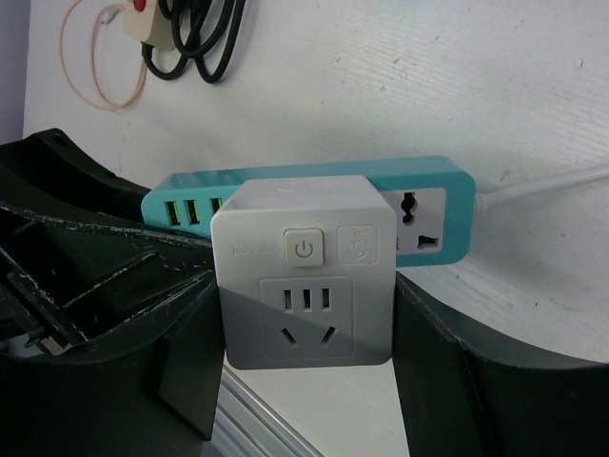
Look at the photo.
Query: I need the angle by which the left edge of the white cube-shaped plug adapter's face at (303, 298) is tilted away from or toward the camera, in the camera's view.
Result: 1 deg away from the camera
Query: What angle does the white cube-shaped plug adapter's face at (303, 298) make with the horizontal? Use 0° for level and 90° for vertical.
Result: 34 deg
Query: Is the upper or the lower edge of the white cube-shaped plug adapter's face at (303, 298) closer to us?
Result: the upper edge
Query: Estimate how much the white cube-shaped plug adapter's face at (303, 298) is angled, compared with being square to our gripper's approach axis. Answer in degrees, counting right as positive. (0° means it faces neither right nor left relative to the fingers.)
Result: 1
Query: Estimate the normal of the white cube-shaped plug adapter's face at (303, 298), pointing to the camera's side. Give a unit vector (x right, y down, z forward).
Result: [-0.01, 0.21, -0.98]
